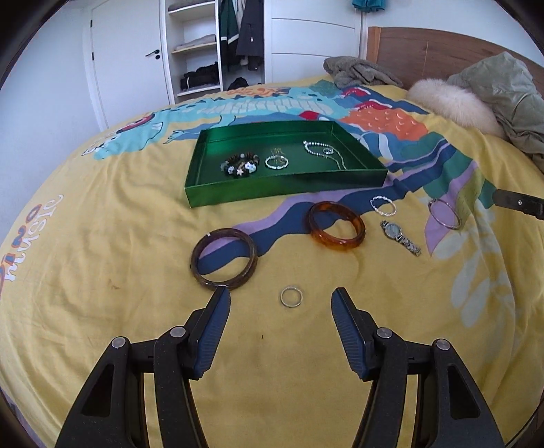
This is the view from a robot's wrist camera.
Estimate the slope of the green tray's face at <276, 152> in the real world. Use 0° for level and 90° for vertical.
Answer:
1°.
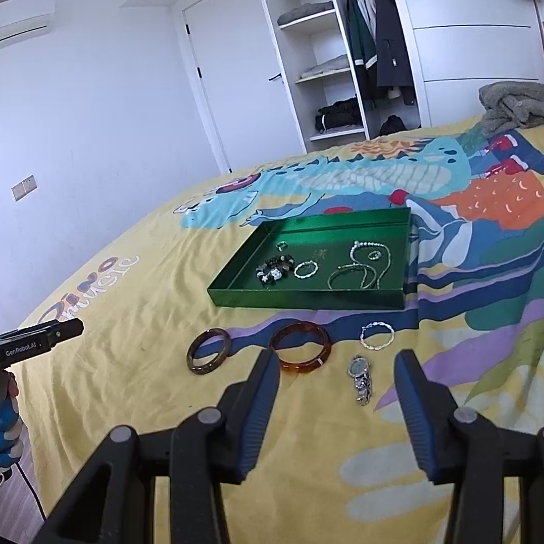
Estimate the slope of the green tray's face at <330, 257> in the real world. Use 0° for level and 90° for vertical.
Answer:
1°.
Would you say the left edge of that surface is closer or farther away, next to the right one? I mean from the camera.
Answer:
Farther away.
